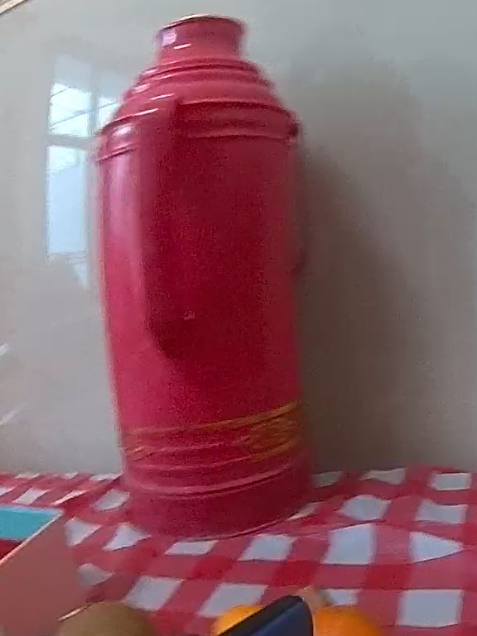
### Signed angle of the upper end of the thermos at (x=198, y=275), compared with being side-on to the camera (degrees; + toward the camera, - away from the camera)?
3

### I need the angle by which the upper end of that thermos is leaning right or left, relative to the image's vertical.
left by 1°

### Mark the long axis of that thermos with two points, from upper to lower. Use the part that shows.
(x=212, y=15) and (x=223, y=537)

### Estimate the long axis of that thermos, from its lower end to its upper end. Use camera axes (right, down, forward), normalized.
(-0.06, -0.99, -0.11)

